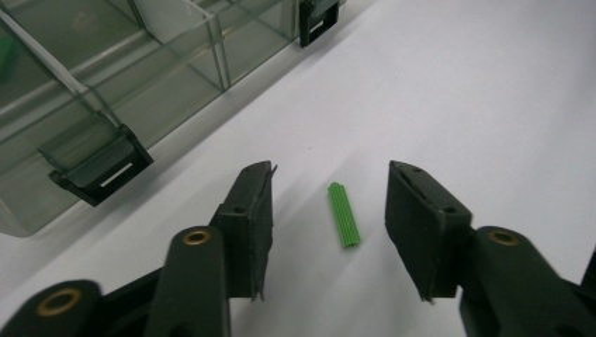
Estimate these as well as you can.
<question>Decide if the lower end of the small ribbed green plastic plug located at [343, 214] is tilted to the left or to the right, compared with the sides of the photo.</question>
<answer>To the right</answer>
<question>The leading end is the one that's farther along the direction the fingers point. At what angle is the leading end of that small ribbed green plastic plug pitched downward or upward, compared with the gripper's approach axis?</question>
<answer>41 degrees upward</answer>
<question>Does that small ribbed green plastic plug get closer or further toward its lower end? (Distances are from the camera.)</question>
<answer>Closer</answer>
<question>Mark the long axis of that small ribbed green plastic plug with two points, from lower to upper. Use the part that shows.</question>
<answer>[352, 246] and [333, 182]</answer>
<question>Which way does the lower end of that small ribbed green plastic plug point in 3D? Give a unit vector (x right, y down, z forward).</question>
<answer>[0.20, 0.84, -0.51]</answer>
